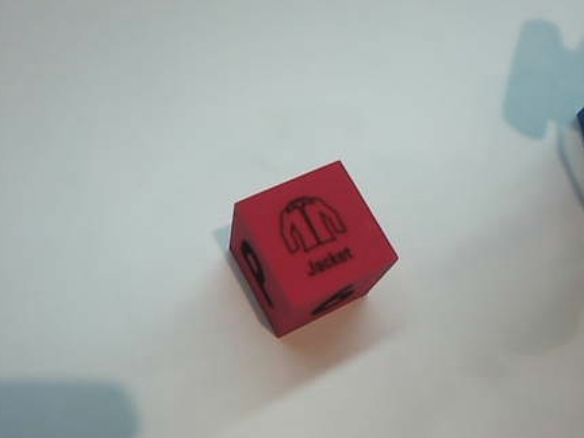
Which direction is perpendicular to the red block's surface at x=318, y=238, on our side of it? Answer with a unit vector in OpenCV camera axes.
[0.14, -0.40, -0.91]

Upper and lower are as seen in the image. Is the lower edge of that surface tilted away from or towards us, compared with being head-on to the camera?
towards

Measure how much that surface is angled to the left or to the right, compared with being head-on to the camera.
11 degrees right

